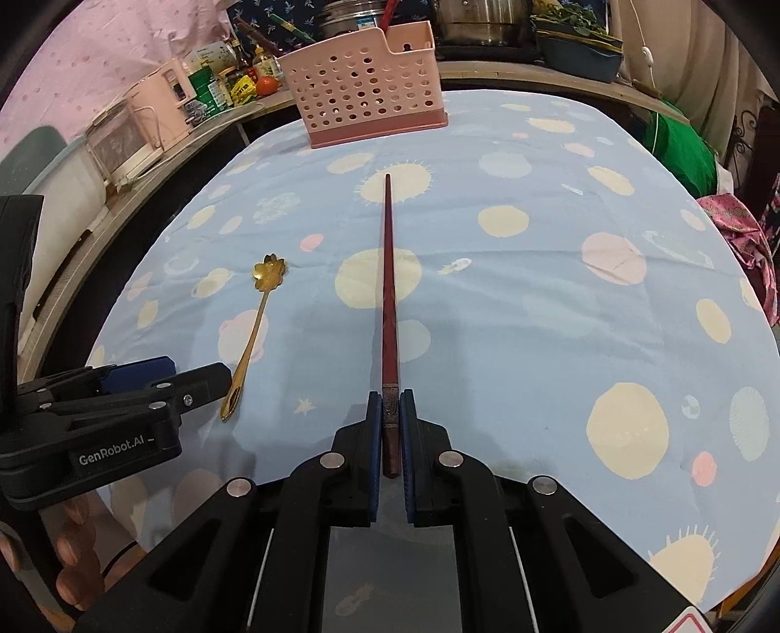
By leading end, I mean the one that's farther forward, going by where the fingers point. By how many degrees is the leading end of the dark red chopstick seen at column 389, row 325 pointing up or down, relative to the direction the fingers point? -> 39° up
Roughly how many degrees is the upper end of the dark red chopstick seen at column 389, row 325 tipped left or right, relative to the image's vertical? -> 1° left
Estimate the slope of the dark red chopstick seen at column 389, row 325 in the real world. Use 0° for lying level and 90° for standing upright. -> 2°
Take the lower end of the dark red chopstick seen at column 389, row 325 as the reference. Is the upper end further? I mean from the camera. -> yes
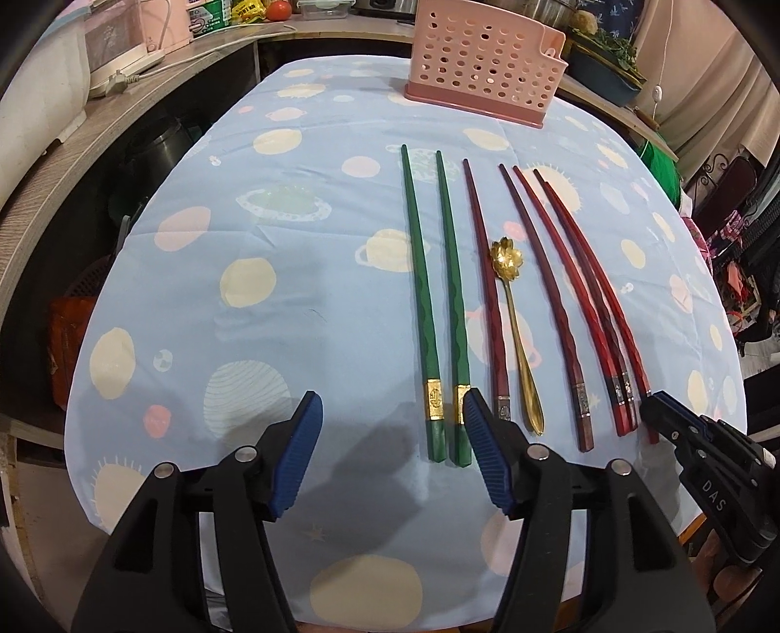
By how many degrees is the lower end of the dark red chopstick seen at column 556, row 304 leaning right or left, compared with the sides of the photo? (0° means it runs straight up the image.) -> 17° right
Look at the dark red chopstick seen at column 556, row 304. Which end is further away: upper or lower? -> upper
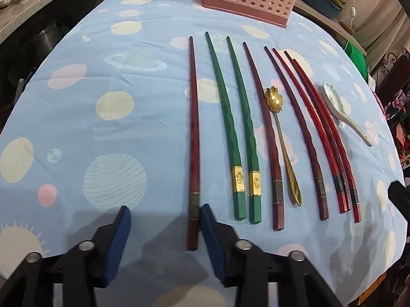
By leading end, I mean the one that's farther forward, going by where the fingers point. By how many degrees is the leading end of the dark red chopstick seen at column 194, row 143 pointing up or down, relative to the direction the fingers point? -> 51° up
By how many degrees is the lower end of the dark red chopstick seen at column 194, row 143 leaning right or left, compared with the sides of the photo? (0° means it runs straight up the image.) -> 0°
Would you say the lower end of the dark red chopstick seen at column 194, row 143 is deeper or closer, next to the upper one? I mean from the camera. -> closer
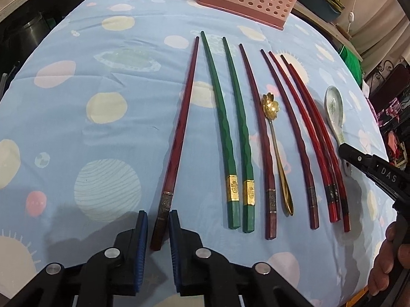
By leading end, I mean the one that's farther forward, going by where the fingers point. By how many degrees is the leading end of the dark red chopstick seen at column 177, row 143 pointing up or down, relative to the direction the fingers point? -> 53° up
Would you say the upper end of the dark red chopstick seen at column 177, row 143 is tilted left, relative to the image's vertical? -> no
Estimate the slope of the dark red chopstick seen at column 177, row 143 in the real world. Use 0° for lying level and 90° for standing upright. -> 0°
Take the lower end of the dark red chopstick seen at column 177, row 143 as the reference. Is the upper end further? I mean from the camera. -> yes
